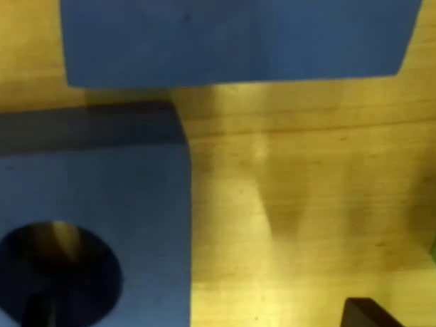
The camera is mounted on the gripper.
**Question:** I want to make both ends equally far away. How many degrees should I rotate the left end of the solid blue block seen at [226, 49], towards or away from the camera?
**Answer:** Turn it away from the camera by 11°

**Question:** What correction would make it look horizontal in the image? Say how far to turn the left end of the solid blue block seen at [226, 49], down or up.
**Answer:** Turn it up by 3°

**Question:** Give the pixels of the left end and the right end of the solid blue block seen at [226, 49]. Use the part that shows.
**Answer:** [64, 56] and [414, 41]

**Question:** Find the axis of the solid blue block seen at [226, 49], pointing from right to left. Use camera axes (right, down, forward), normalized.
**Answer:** (-0.99, 0.01, -0.16)

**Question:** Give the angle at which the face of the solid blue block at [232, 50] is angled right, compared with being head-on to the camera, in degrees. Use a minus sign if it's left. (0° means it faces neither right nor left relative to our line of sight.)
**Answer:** 10

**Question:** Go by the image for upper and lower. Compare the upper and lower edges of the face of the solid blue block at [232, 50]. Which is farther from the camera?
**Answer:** The lower edge

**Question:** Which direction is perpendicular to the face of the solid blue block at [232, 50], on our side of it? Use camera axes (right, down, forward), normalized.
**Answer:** (0.15, 0.41, -0.90)

